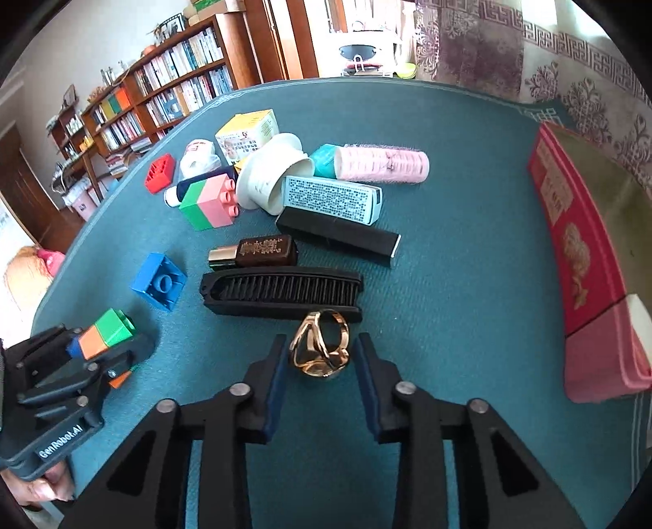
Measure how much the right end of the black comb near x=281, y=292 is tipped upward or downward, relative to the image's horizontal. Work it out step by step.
Ends: right x=363, y=288; left x=200, y=295
Result: up by 2°
